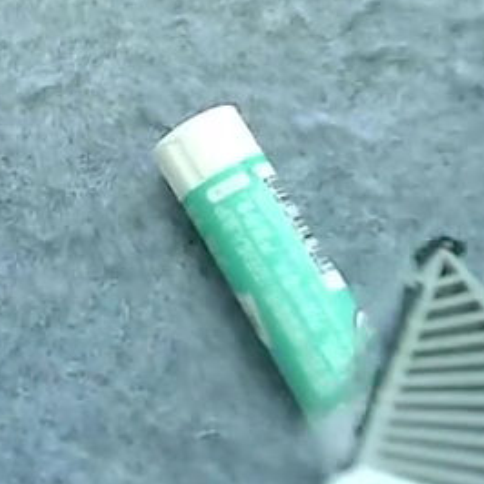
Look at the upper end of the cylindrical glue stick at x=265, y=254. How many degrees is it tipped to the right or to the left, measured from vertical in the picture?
30 deg left.
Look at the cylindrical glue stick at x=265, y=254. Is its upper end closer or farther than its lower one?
Farther.
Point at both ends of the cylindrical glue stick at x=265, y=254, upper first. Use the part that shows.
x=187, y=119 and x=352, y=405
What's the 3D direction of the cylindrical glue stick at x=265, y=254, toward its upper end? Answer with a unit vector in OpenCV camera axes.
[-0.46, -0.87, 0.17]
